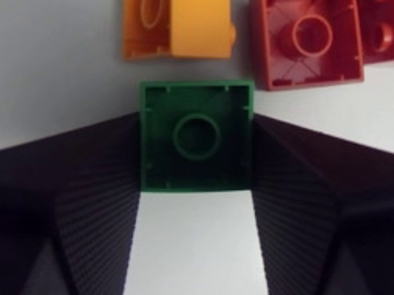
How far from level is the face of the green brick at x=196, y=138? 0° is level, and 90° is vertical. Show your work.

Normal (right, down, forward): [-0.01, 0.24, -0.97]
Up: [0.03, 0.17, -0.98]
Result: 5 degrees.

